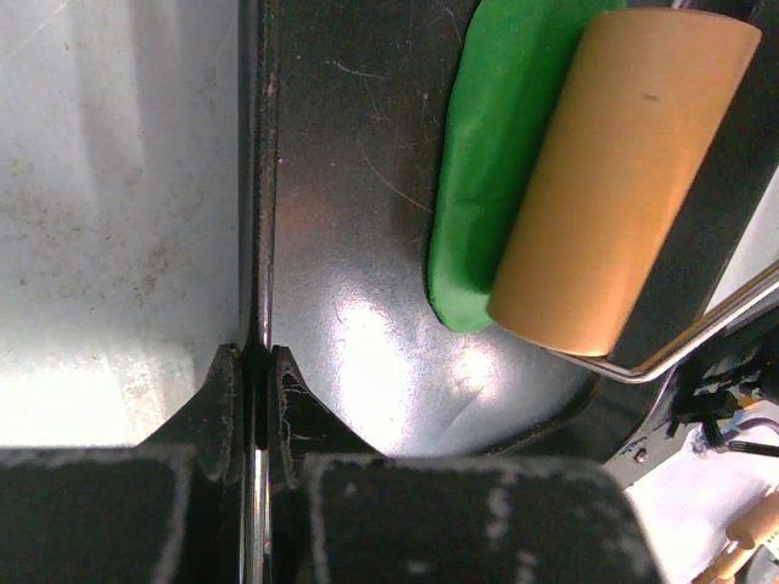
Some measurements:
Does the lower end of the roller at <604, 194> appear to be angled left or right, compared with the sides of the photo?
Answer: left
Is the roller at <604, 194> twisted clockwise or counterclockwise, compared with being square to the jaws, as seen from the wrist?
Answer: clockwise
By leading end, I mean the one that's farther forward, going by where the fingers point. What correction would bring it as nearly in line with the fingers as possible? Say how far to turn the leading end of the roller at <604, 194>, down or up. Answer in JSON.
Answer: {"turn": "down", "degrees": 61}
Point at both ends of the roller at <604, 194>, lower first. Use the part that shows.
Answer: <546, 347> and <677, 9>
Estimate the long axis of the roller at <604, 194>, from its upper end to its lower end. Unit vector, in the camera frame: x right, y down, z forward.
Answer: x=-0.22, y=0.92, z=0.33
